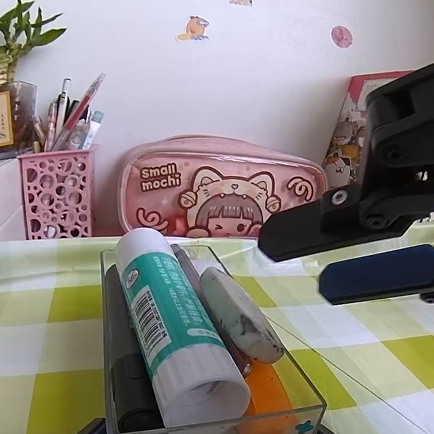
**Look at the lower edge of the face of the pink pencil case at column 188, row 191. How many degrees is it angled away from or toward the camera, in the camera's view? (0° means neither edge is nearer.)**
away by 10°

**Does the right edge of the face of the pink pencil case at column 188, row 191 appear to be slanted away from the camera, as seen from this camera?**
yes

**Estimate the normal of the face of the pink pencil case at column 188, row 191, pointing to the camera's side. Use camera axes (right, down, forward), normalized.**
[0.21, 0.24, -0.95]

